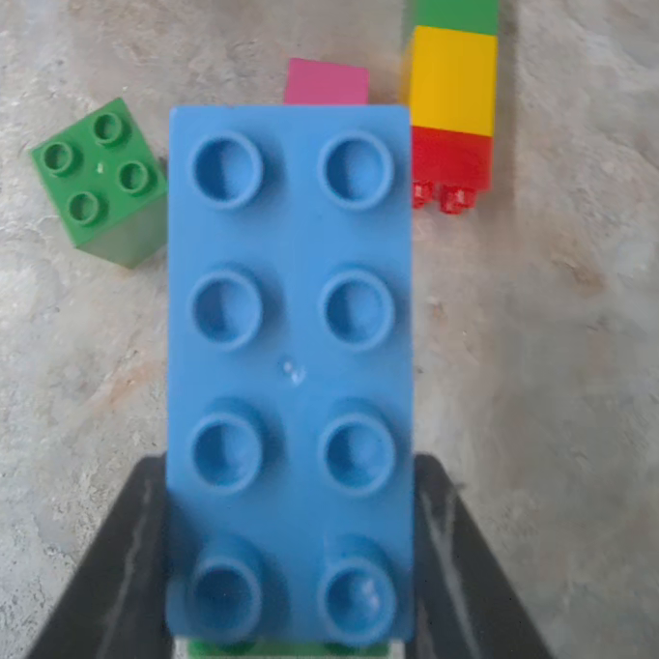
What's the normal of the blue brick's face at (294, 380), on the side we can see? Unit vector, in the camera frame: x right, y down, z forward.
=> [-0.01, 0.21, -0.98]
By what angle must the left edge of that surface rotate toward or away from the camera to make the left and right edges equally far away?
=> Turn it 4 deg toward the camera.
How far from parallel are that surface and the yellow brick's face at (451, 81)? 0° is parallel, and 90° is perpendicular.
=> 11 deg.
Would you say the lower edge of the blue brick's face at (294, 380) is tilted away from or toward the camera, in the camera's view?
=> Away.
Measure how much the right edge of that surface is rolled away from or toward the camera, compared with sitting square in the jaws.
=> 4 deg toward.
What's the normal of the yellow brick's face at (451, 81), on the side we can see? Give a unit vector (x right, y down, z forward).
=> [0.06, 0.04, -1.00]
